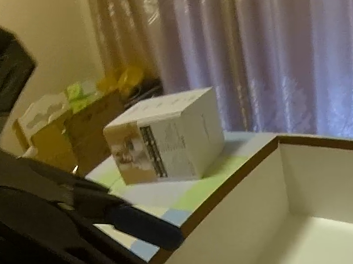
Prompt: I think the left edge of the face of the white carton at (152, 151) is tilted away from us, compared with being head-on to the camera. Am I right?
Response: yes

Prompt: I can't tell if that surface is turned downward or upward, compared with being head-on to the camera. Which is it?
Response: down

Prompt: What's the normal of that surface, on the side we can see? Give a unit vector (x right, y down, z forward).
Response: (-0.45, 0.41, -0.79)

